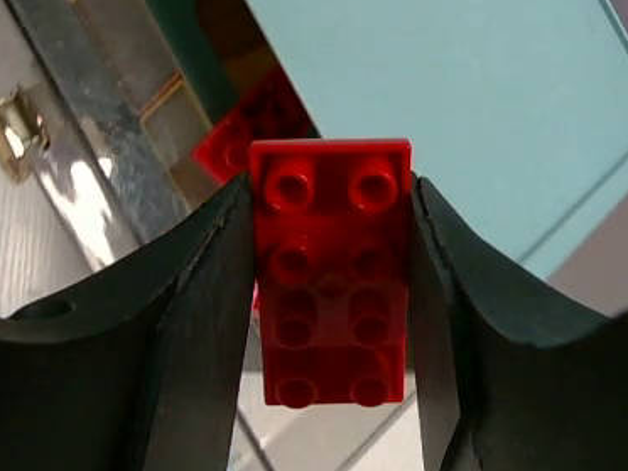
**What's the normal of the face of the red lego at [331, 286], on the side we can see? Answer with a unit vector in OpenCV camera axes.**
(-0.07, 0.35, -0.93)

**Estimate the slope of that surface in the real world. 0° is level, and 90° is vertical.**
44 degrees

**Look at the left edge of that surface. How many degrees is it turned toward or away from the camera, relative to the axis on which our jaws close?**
0 degrees

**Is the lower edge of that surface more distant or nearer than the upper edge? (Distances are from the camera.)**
more distant

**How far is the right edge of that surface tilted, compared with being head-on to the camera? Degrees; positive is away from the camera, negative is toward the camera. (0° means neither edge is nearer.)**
-3

